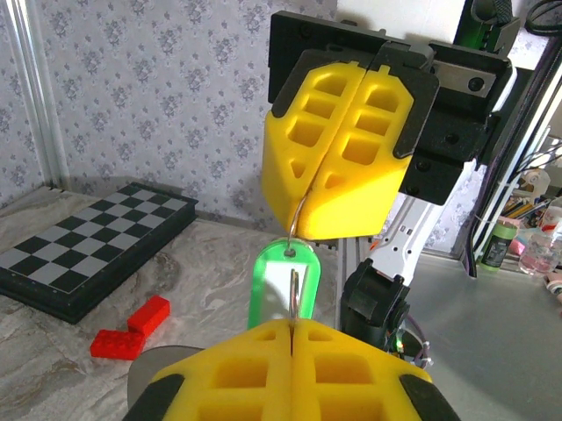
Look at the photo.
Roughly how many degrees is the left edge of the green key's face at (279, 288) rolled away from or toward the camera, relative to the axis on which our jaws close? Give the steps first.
Normal (right, down, forward): [-0.12, 0.38, -0.92]
Line between the fingertips: [1.00, 0.00, -0.03]
Result: away by 5 degrees

